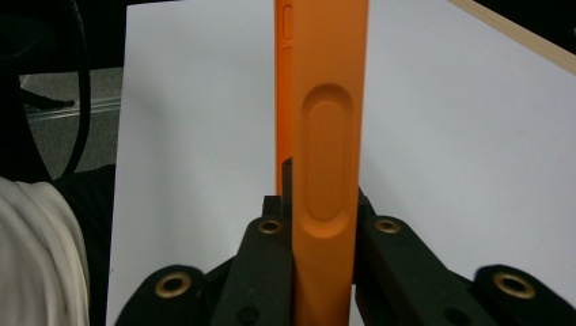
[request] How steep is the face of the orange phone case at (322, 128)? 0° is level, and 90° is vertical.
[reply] 58 degrees
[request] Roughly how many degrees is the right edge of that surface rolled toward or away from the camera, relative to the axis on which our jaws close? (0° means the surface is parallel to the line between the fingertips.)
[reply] 0 degrees
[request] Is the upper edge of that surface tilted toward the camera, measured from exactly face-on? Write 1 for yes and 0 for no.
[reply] 1
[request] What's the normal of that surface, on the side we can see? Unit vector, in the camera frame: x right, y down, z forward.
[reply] x=0.01, y=0.29, z=-0.96
